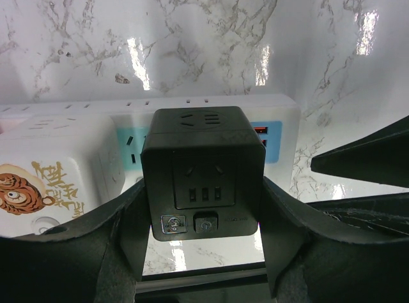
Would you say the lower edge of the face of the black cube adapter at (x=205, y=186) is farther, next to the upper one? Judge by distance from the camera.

Yep

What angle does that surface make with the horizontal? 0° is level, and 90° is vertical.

2°

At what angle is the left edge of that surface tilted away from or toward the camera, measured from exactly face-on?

5° toward

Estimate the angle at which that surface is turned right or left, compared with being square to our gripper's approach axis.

5° right

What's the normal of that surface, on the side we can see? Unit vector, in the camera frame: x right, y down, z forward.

(0.06, 0.43, -0.90)

